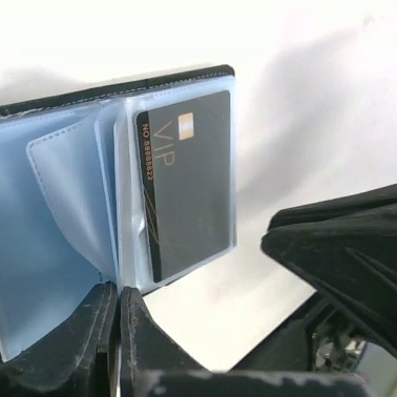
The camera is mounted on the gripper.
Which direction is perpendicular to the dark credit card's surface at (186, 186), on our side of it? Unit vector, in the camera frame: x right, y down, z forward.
x=0.74, y=0.20, z=-0.65
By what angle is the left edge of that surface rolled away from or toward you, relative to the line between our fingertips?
39° toward me
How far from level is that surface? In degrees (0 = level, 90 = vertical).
1°
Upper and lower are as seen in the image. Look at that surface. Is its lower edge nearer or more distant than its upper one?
more distant
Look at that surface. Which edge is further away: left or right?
the right edge
